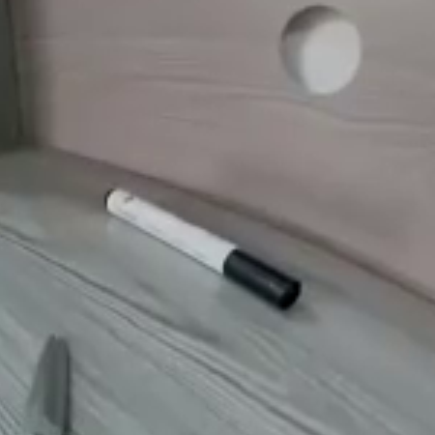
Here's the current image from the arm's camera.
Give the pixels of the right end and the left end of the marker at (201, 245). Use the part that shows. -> (295, 299) and (108, 197)
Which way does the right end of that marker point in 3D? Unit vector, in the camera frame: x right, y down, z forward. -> x=0.72, y=0.35, z=-0.60
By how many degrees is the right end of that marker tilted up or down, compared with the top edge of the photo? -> 29 deg down
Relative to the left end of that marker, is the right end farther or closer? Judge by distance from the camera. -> Closer
